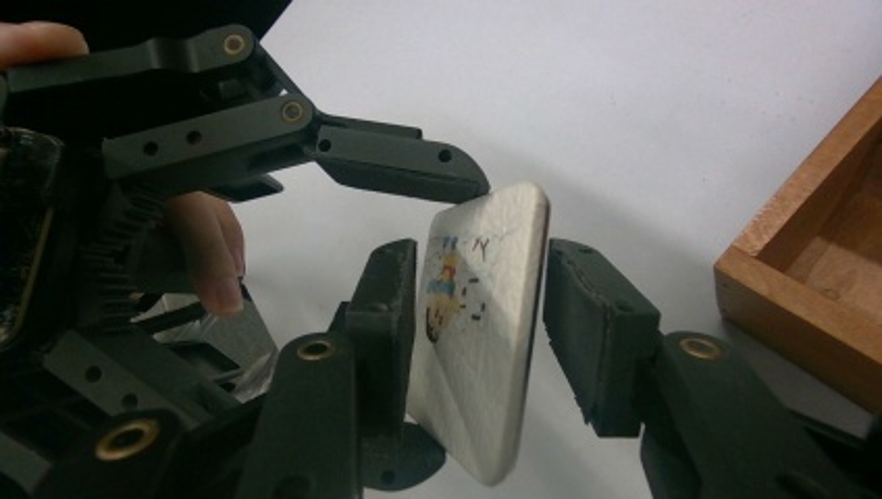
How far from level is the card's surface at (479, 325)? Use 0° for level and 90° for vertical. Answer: 33°
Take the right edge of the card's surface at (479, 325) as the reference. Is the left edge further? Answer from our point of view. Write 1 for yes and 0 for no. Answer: 1
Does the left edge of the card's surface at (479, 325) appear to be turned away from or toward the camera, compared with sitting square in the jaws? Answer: Away
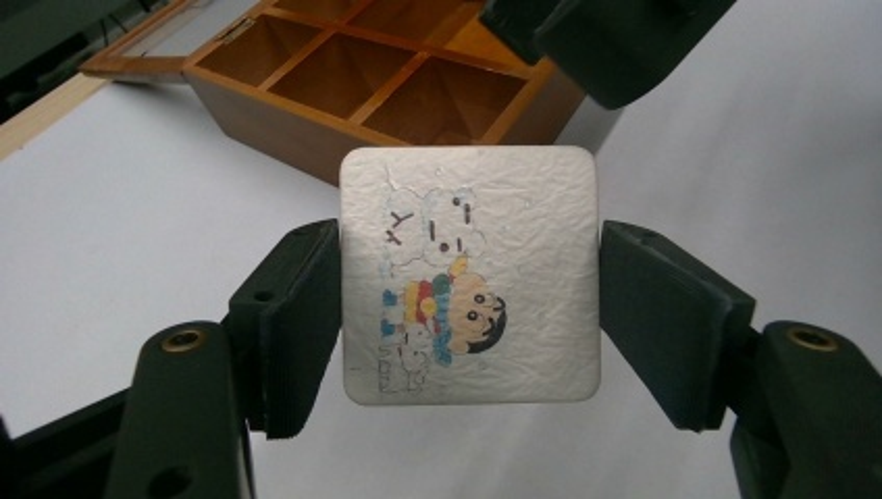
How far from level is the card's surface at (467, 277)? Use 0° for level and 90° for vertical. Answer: 34°
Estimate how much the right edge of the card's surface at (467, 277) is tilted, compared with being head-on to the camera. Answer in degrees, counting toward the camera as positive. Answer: -4
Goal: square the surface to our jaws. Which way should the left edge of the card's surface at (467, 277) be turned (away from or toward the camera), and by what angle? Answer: Turn it 1° away from the camera
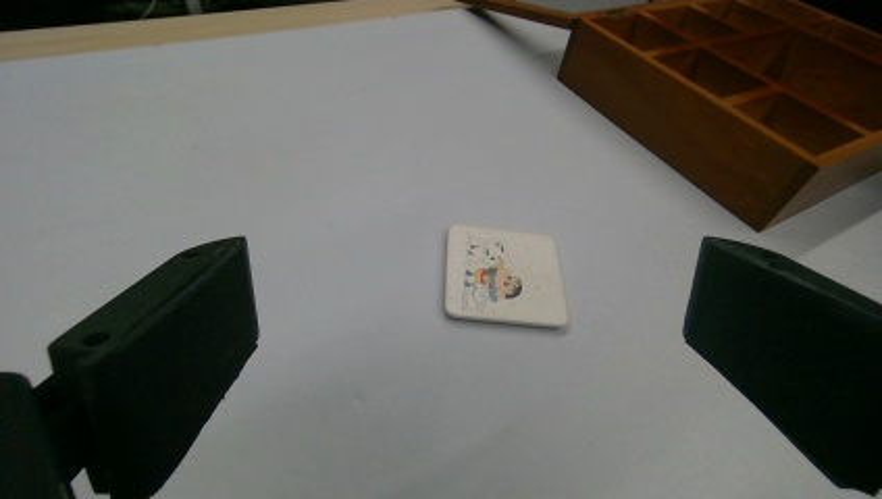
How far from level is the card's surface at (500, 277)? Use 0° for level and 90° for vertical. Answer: 1°
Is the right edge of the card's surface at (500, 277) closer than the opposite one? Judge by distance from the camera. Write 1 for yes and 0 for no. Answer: 0
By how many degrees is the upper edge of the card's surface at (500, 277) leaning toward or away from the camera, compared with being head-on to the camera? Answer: 39° away
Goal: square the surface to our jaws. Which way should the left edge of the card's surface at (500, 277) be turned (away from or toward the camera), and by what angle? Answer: Turn it 7° away from the camera
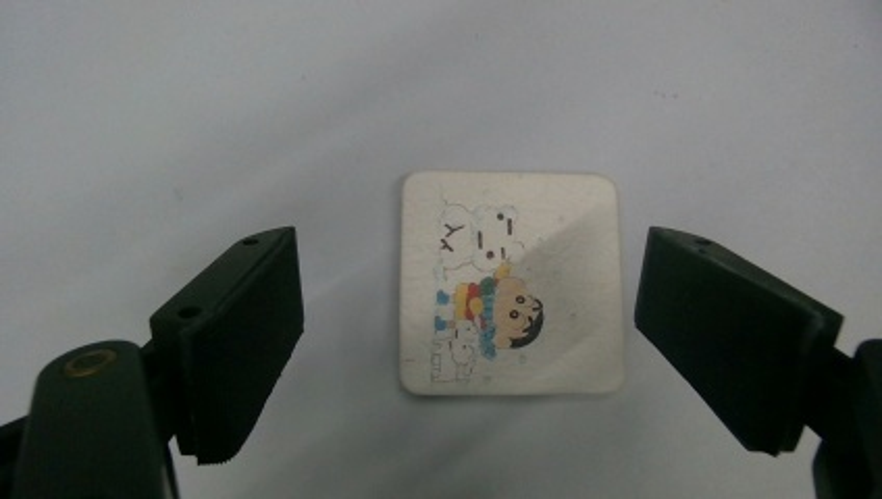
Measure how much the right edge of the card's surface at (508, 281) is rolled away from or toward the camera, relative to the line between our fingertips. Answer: 4° away
